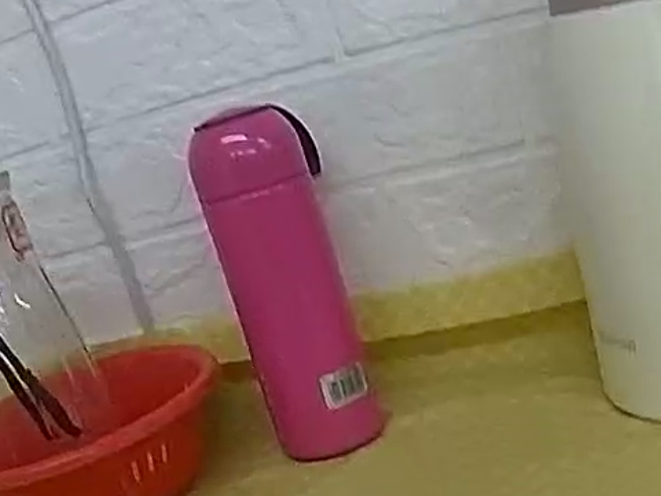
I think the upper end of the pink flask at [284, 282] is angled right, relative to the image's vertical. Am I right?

No.

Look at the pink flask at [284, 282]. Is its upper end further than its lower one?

No.

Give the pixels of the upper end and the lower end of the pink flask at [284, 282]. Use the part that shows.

[238, 108] and [327, 458]

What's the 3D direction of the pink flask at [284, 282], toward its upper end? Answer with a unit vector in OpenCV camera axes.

x=-0.23, y=-0.96, z=-0.16

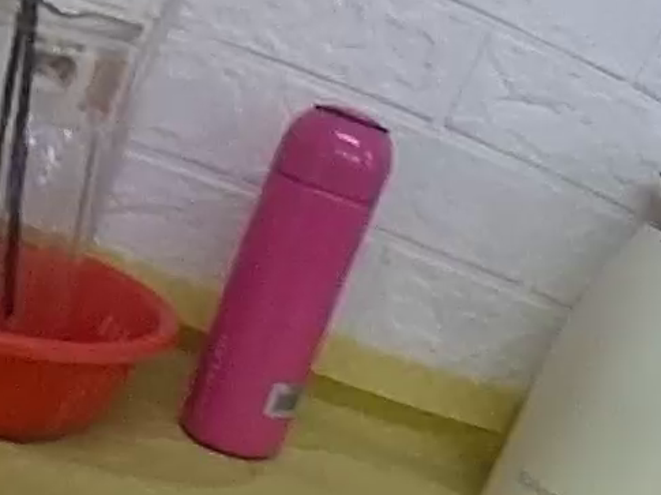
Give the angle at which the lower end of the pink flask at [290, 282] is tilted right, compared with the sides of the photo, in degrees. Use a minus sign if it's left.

-21

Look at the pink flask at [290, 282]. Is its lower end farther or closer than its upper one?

Farther.

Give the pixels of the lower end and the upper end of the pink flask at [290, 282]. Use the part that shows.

[229, 454] and [358, 113]

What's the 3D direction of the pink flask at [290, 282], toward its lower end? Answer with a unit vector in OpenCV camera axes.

x=-0.35, y=0.93, z=0.13

